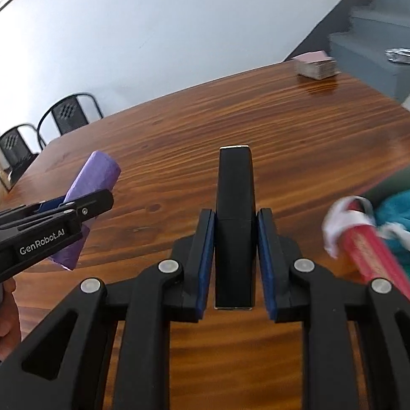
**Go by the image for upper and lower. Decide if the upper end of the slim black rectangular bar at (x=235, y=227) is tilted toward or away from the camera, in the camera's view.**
Away.

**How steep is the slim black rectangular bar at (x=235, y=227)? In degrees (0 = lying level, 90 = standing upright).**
22 deg.

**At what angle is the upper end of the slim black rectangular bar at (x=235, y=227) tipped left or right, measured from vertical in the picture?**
Right by 1 deg.

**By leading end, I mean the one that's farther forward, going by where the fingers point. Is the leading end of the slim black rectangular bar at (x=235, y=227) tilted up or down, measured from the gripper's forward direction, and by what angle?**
Up by 40 deg.

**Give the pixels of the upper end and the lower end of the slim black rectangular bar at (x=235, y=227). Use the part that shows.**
(x=236, y=146) and (x=234, y=308)

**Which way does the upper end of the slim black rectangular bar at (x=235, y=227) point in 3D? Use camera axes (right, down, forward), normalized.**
x=0.06, y=-0.92, z=0.39

